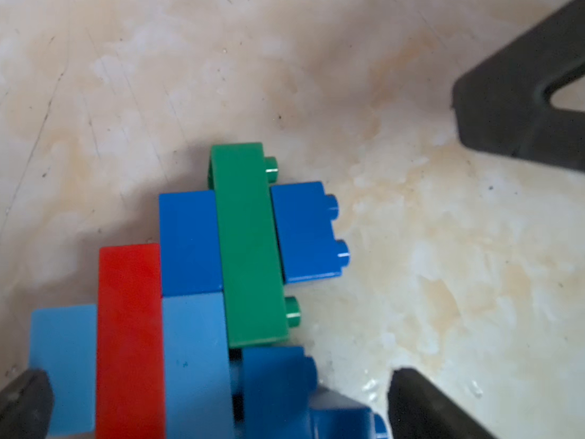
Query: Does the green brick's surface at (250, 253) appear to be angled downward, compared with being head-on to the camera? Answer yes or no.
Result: no
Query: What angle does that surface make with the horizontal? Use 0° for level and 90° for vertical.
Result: 3°
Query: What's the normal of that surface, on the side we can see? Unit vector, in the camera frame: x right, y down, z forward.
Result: x=0.24, y=-0.30, z=-0.92
